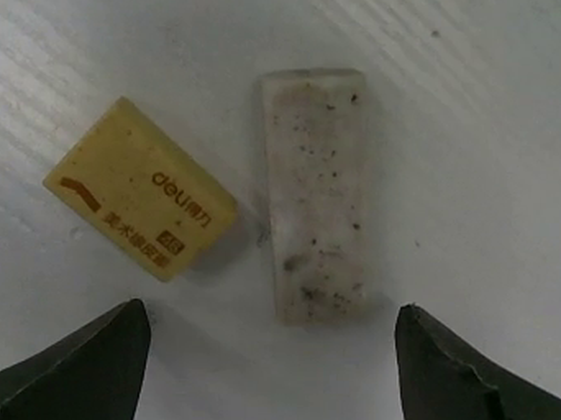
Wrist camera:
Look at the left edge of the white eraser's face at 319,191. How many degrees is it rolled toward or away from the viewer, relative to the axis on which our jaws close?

Toward by 3 deg.

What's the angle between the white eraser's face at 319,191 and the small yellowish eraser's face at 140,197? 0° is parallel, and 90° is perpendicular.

7 deg.

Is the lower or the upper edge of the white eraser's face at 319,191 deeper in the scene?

Lower.

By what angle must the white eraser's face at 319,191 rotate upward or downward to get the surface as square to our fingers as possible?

Turn it down by 26 deg.

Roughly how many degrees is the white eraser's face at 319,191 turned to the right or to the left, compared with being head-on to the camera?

Right by 5 deg.

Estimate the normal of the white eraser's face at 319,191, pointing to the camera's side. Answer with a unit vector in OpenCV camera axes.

(0.02, 0.37, -0.93)

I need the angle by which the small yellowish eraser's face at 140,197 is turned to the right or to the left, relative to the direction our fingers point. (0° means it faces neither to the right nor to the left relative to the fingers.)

Right by 10 deg.

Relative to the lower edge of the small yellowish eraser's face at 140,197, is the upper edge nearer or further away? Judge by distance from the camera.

Nearer.

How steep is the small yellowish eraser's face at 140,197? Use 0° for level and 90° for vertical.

4 deg.

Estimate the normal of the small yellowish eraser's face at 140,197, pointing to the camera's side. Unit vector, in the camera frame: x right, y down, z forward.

(0.13, 0.33, -0.93)

